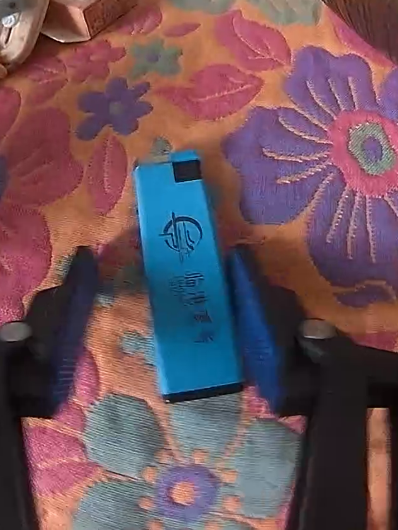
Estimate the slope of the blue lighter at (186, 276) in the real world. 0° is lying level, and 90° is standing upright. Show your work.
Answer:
Ends: lower (204, 398); upper (167, 153)
Axis, upper to lower (right, down, forward): [0.16, 0.93, -0.32]
Up: [-0.01, -0.30, -0.95]
Result: 2 deg
